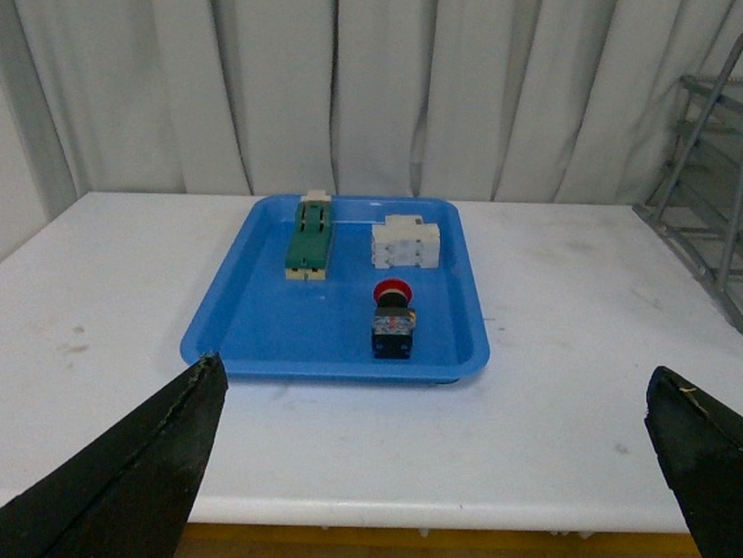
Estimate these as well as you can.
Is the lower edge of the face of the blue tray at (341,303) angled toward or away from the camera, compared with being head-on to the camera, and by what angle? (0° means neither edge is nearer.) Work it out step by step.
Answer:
Normal (right, down, forward): x=0.00, y=-0.82, z=-0.57
Result: toward the camera by 52 degrees
